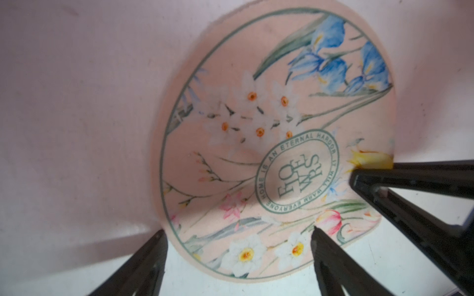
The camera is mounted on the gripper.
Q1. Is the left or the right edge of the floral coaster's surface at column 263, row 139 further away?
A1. right

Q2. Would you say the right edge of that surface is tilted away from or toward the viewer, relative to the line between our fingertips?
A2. away

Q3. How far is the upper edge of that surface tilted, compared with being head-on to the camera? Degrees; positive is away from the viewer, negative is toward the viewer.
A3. -17

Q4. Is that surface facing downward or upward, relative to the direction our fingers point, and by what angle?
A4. 8 deg up

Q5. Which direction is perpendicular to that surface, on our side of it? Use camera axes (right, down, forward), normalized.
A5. (0.29, 0.31, -0.91)

